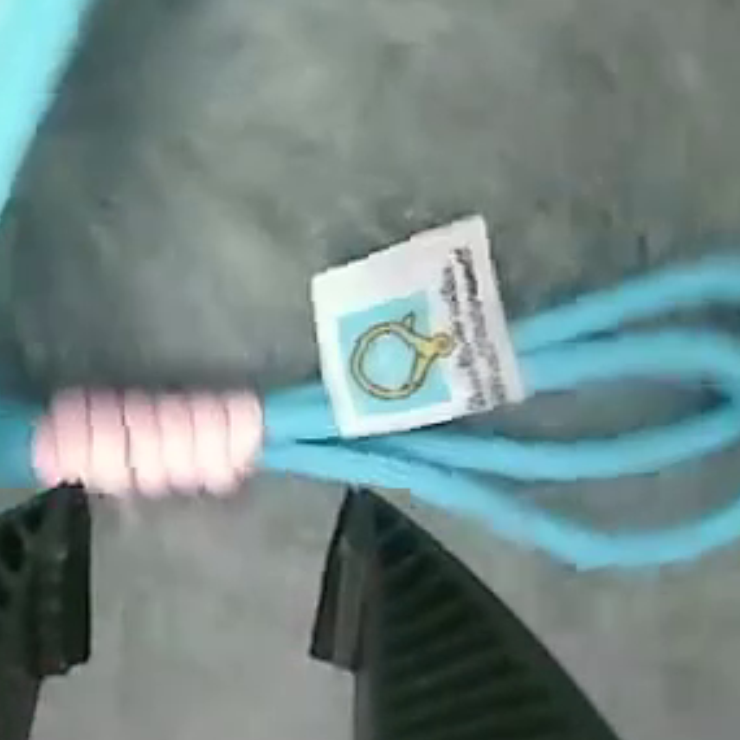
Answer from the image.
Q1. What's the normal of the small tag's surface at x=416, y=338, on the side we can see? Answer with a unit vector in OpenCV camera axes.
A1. (0.13, 0.27, -0.95)

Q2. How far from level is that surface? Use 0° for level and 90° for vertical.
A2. 2°.

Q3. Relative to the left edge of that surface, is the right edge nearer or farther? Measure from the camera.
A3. Farther.

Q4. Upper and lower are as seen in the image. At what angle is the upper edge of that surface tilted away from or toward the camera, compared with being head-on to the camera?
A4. Toward the camera by 15°.

